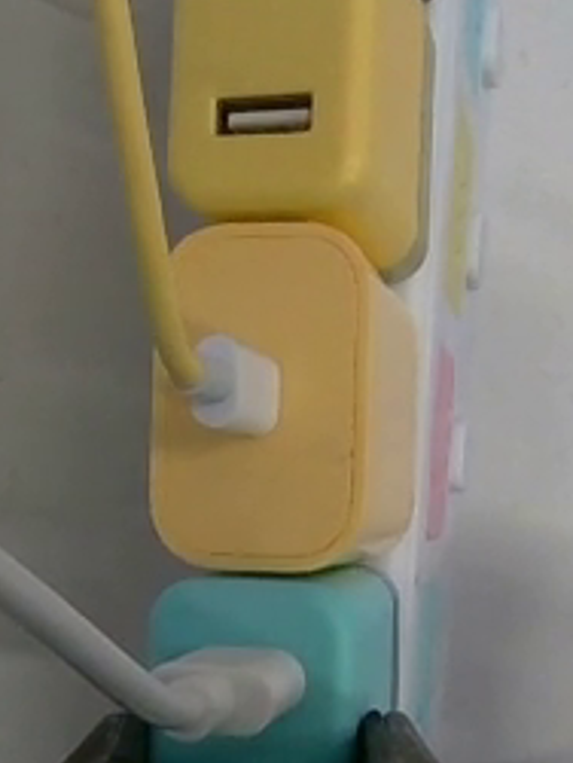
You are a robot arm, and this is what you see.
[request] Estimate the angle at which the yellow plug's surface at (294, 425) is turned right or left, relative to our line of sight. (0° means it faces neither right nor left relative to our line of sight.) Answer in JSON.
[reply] {"direction": "left", "degrees": 15}
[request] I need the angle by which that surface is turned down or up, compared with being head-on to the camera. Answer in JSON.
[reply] {"direction": "up", "degrees": 3}
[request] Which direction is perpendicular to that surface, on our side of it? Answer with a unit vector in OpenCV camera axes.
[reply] [-0.26, -0.09, -0.96]
